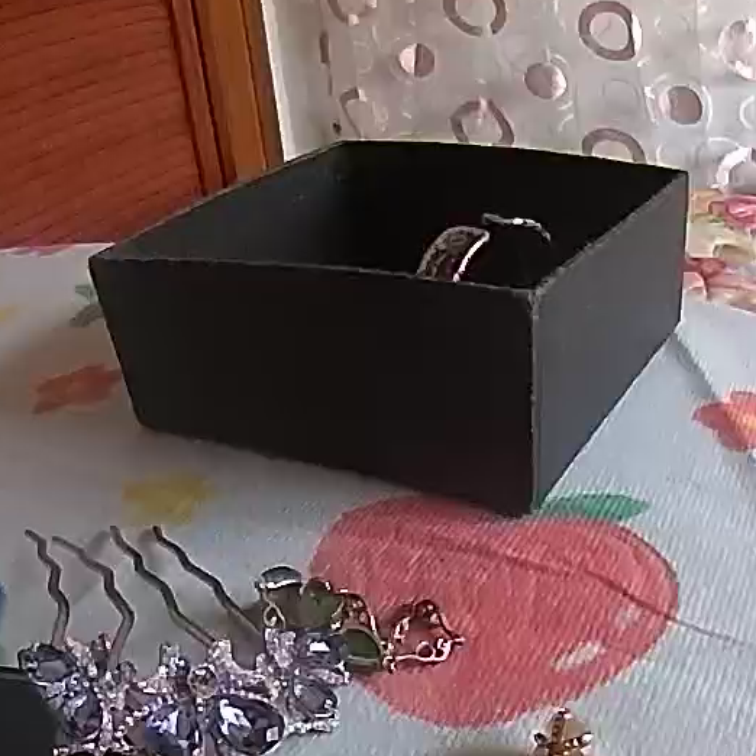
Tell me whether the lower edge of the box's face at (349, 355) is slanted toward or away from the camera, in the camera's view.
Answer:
Away.
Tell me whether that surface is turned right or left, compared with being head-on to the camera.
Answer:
Left.
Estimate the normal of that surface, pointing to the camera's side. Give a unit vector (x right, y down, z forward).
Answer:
(-0.51, 0.45, -0.74)
